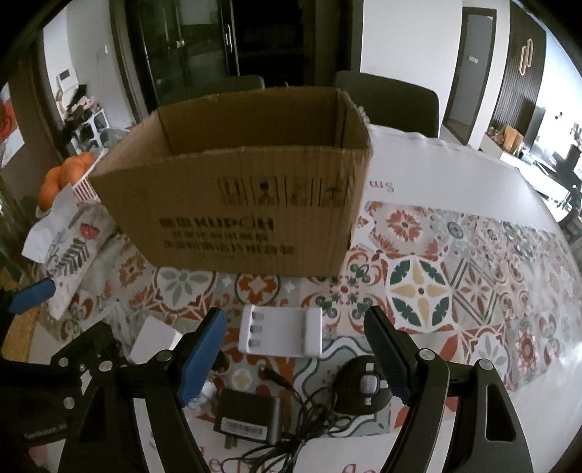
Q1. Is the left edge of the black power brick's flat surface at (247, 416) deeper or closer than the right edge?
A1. Deeper.

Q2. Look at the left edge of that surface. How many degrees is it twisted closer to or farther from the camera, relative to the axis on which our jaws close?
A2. Farther from the camera by 7°.

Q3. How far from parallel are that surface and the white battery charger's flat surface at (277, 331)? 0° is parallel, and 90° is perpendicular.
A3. 12°.

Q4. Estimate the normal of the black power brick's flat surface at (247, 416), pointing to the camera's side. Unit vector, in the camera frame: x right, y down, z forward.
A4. (-0.13, -0.71, -0.69)

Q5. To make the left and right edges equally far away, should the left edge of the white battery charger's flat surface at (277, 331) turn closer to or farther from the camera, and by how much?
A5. Turn it closer to the camera by 5°.

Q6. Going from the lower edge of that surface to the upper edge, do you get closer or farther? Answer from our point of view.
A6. Farther.

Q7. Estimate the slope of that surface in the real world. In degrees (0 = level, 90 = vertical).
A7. 3°.

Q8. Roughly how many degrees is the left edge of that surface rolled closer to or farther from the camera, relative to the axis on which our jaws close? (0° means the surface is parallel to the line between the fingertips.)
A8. Farther from the camera by 1°.

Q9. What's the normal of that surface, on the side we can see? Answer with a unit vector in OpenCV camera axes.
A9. (-0.03, -0.58, -0.81)

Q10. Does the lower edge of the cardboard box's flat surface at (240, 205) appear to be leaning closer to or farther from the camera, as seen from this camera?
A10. Farther from the camera.

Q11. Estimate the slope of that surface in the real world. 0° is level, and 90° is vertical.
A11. 88°.

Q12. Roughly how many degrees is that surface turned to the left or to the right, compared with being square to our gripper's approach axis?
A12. To the left by 6°.

